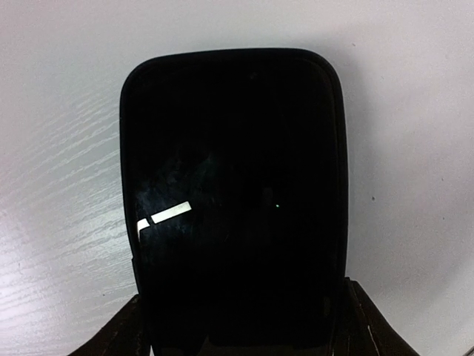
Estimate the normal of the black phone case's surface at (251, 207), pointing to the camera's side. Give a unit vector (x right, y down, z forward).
(0.01, 0.06, -1.00)

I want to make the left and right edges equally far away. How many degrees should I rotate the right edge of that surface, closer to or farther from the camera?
Turn it closer to the camera by 4°.

